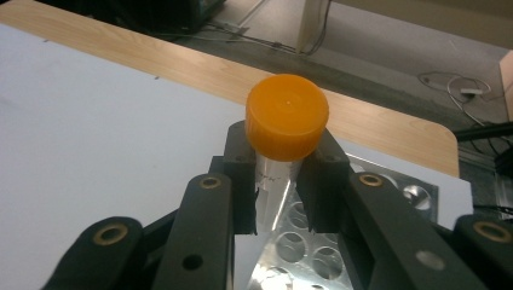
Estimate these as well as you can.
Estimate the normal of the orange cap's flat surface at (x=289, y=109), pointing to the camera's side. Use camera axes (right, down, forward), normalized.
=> x=0.02, y=-0.41, z=-0.91
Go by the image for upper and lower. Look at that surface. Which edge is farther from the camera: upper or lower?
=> the upper edge
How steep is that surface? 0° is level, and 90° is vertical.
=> 13 deg
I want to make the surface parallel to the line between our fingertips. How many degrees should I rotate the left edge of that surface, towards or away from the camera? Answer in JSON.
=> {"turn": "away", "degrees": 1}
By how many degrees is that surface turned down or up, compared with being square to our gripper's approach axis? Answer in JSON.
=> {"direction": "up", "degrees": 42}
